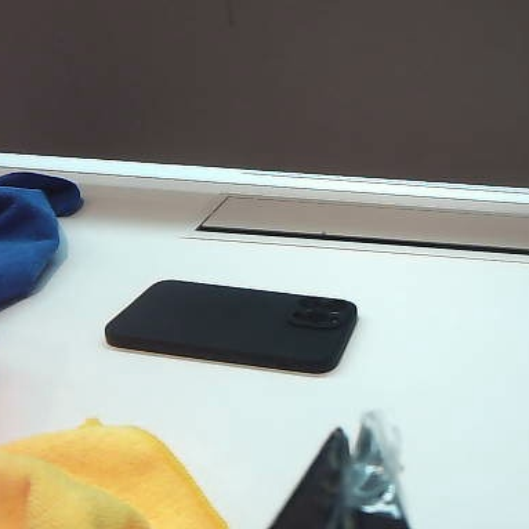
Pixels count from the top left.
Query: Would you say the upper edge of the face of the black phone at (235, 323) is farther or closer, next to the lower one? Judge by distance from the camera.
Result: Farther
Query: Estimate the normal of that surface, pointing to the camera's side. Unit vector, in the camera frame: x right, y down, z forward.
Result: [-0.05, -0.88, -0.47]
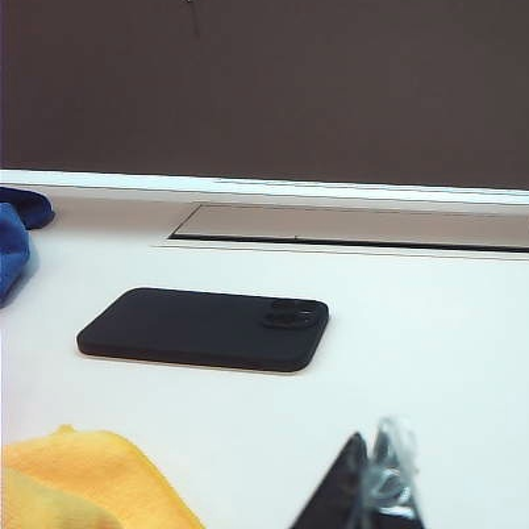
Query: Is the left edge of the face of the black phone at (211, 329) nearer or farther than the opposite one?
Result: Farther
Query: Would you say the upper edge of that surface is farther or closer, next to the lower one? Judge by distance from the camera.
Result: Farther
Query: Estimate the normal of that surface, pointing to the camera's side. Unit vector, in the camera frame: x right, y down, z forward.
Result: [-0.07, -0.89, -0.46]
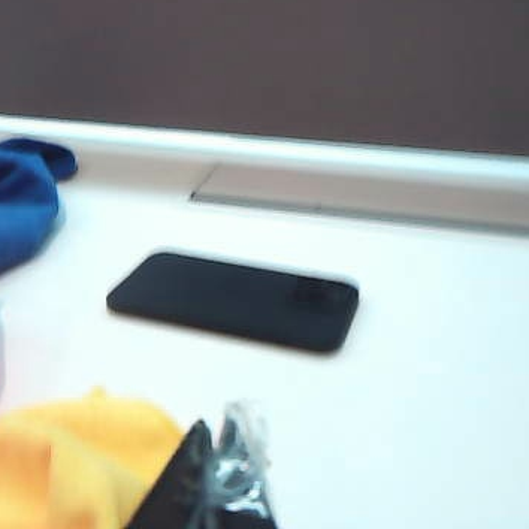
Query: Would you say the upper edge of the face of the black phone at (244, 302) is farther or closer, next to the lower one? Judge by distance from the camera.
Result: Farther
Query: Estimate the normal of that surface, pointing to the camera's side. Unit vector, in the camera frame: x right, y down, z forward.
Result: [-0.01, -0.86, -0.50]
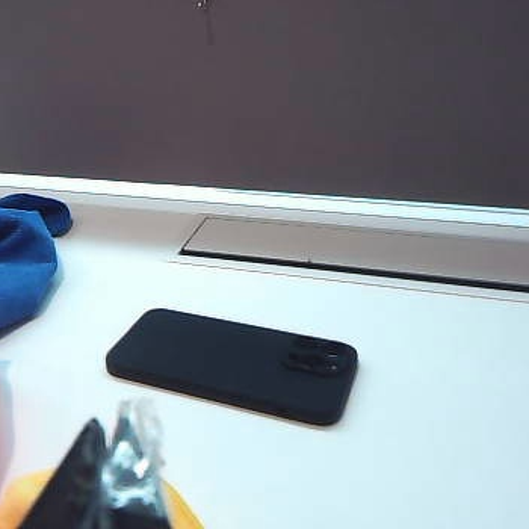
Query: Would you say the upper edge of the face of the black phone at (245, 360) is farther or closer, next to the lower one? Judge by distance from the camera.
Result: Farther
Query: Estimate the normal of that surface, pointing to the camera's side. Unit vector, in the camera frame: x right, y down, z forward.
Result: [-0.02, -0.88, -0.47]
